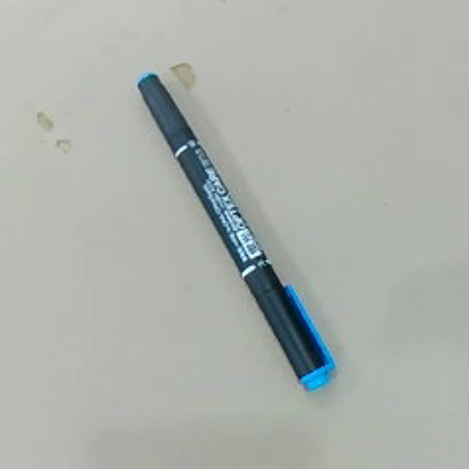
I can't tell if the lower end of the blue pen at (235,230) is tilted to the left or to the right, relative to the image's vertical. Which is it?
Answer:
right
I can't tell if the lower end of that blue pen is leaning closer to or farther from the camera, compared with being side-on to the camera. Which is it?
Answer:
closer
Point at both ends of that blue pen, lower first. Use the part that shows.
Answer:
(325,385) and (142,76)
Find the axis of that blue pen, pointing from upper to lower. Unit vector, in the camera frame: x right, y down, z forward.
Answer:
(0.49, 0.83, -0.25)
